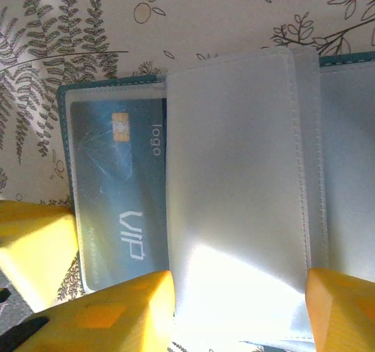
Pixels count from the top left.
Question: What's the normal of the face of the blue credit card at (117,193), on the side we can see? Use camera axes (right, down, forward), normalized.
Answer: [-0.54, 0.16, -0.83]

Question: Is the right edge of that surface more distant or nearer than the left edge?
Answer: nearer

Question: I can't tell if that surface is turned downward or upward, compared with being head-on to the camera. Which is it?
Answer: down

